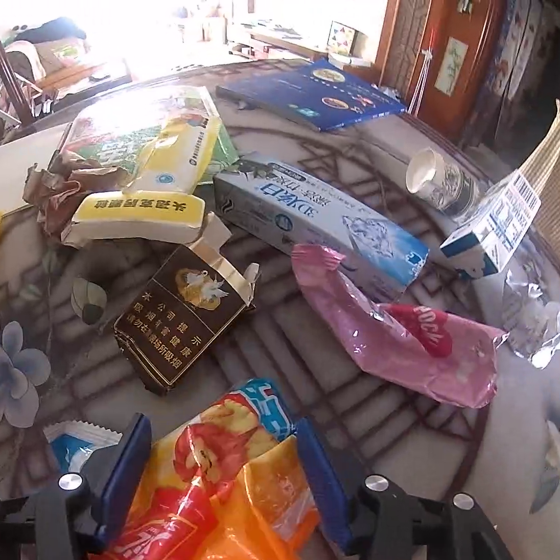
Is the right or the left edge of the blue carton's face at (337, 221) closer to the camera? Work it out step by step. Normal (right, down, forward): (0.14, -0.57, -0.81)
Result: Left.
